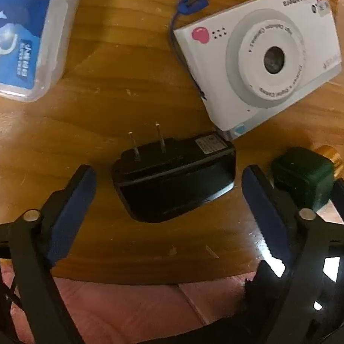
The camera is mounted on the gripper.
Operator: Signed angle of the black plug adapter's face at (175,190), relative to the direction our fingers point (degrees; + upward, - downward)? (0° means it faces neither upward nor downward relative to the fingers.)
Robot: -1
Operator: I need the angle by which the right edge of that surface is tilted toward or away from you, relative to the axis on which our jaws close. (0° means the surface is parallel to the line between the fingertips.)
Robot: away from me by 14 degrees
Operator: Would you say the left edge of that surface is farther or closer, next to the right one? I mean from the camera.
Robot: closer
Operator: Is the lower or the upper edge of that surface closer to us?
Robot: the upper edge
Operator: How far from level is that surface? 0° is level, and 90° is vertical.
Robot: 4 degrees
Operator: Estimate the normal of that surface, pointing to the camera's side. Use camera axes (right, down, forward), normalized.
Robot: x=0.28, y=0.52, z=-0.81
